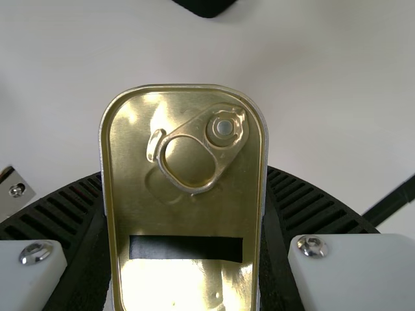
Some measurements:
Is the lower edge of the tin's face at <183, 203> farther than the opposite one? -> yep
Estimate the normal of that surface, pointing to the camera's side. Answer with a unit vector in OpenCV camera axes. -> [-0.01, 0.14, -0.99]
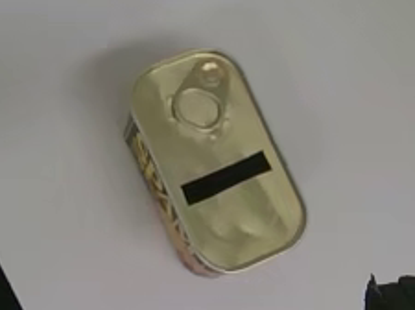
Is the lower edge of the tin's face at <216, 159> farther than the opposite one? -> nope
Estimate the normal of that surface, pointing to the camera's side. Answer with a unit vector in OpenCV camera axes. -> [0.19, -0.24, -0.95]
